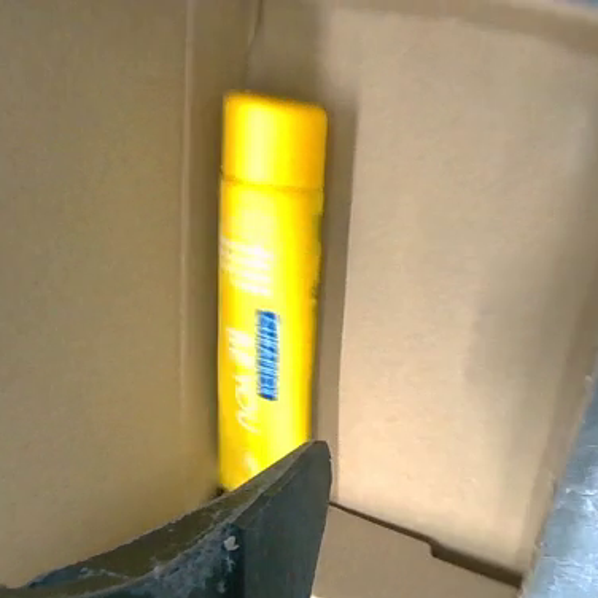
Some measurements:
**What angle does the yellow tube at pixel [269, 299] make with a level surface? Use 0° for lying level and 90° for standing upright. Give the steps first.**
Ends: lower [263, 488]; upper [277, 98]
Axis, upper to lower (right, down, forward): [-0.07, 0.92, 0.38]
Up: [-0.45, 0.17, -0.88]
Result: 9°

